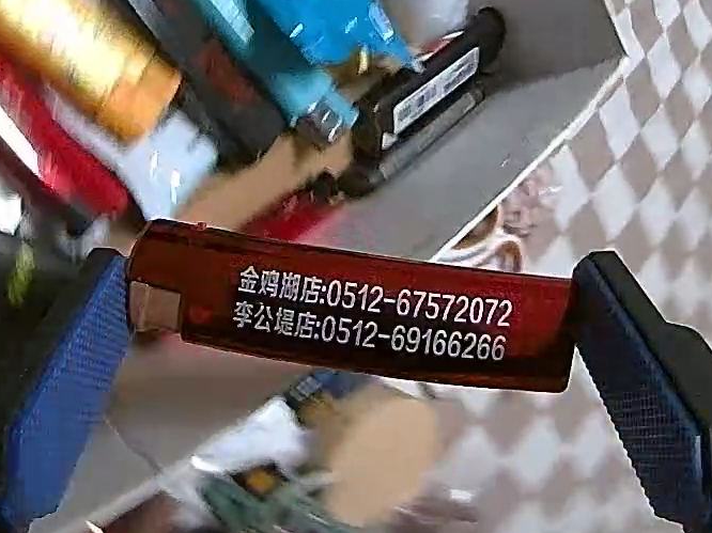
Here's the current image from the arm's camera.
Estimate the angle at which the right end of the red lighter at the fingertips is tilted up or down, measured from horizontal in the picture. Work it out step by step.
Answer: Ends: right (574, 346); left (128, 261)
Result: 11 degrees down
